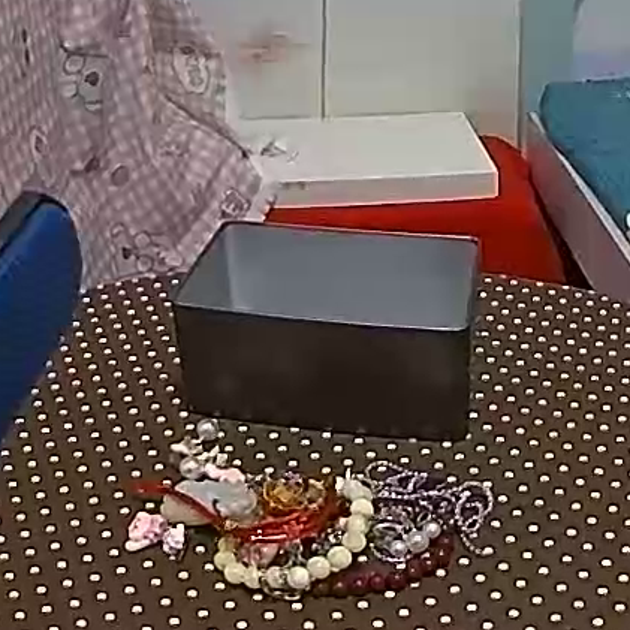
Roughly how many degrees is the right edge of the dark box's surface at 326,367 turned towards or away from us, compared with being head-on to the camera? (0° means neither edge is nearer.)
towards by 16°
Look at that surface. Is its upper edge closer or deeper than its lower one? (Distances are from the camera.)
closer
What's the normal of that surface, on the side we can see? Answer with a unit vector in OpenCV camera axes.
(-0.23, 0.53, -0.82)
